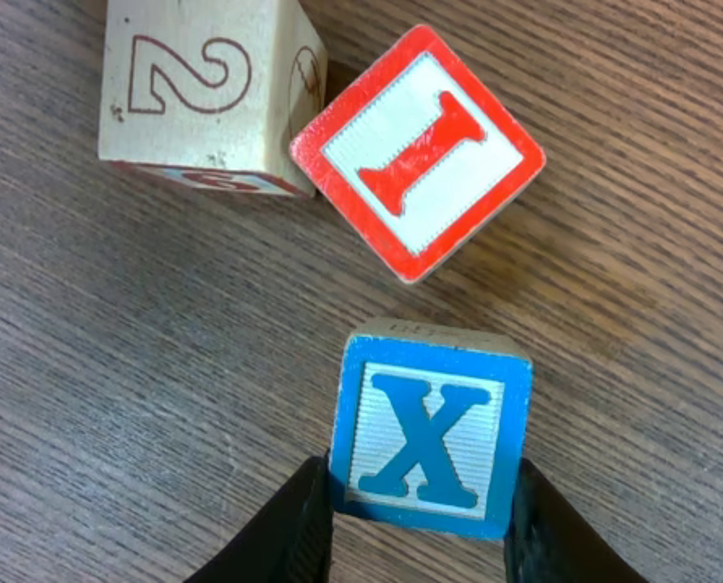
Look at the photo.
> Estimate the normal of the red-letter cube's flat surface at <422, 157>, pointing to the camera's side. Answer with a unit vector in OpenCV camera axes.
x=-0.16, y=0.05, z=-0.99
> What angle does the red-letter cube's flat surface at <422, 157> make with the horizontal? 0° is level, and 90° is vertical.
1 degree
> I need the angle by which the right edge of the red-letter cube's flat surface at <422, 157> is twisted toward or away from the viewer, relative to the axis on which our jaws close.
3 degrees toward the viewer
